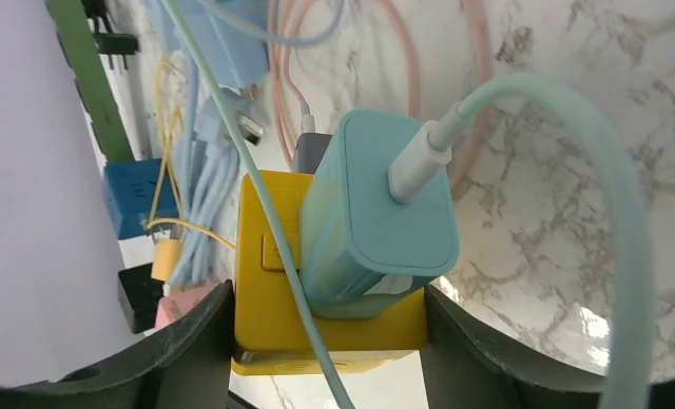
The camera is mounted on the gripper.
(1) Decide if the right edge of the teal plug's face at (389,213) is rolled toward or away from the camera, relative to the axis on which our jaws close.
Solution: away
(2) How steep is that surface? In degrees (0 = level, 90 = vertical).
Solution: 75 degrees
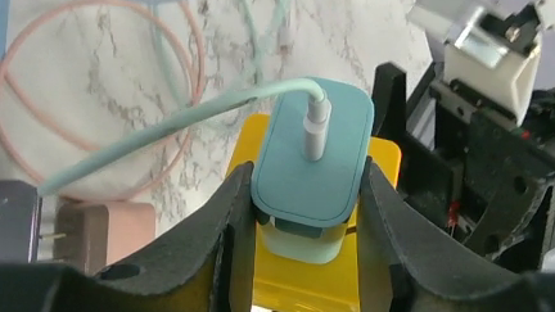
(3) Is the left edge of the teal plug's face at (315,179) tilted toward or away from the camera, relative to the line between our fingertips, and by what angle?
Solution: 2 degrees toward
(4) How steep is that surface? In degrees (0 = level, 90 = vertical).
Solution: 56 degrees
